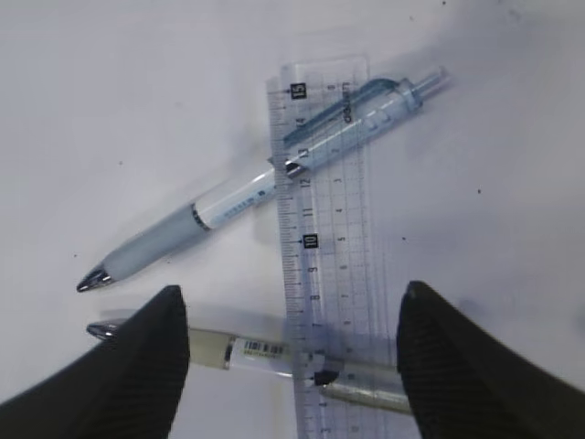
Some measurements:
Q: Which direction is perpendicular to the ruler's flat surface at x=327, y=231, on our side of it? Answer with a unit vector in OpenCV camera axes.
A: x=-0.08, y=0.20, z=-0.98
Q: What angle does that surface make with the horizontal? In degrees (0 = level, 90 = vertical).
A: 1 deg
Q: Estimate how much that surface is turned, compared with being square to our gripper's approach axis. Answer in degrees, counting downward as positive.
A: -15
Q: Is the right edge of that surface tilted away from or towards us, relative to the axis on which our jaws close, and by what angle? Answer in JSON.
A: {"direction": "towards", "degrees": 6}
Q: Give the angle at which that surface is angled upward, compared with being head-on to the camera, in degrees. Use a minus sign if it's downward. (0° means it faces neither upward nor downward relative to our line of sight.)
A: -13
